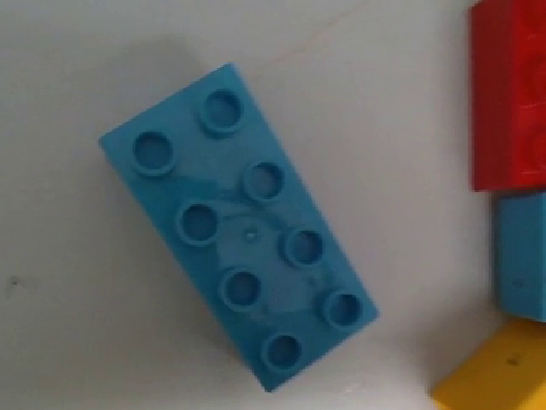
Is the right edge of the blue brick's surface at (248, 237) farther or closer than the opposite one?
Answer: Farther.
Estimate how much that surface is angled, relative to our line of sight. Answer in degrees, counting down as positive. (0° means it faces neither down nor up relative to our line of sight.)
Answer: -1
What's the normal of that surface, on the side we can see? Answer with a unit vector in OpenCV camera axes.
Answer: (0.23, -0.08, -0.97)
